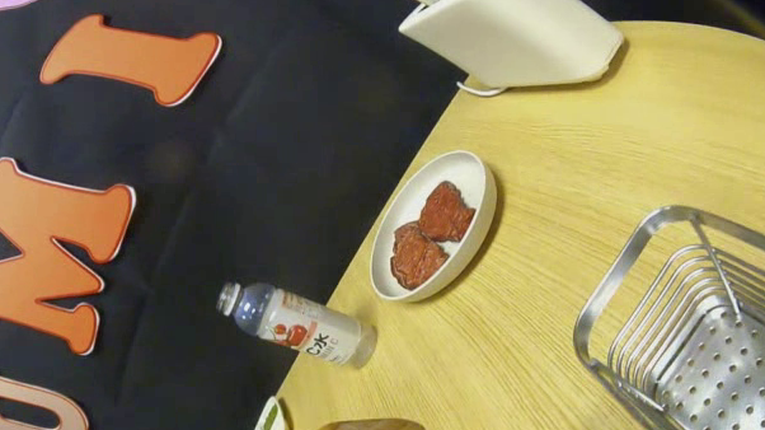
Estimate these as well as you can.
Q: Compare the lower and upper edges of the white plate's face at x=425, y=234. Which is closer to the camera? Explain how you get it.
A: Normal (right, down, forward): (-0.82, -0.42, -0.38)
Result: the lower edge
